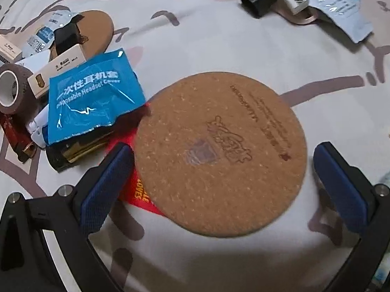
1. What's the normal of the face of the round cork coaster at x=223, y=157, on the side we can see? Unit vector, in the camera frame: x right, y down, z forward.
(0.01, -0.31, -0.95)
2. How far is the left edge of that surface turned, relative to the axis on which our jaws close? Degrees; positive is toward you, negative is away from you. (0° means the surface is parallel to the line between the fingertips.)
6
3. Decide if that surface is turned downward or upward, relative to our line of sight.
upward
